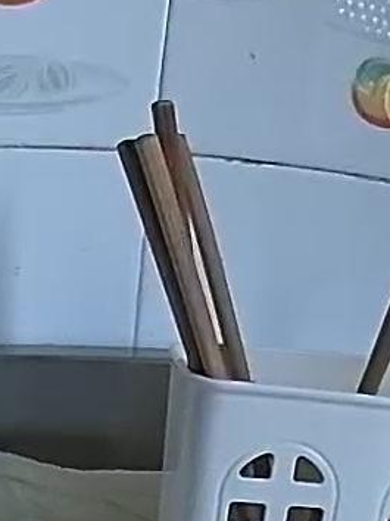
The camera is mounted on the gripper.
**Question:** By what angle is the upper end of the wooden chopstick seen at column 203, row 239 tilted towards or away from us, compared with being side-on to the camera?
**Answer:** towards us by 22 deg

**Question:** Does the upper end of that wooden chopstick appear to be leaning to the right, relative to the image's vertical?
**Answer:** nope

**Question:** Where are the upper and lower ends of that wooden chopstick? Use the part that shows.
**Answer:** column 161, row 99 and column 244, row 381

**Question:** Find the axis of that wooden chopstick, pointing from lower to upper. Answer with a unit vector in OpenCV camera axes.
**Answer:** [-0.26, -0.89, -0.38]

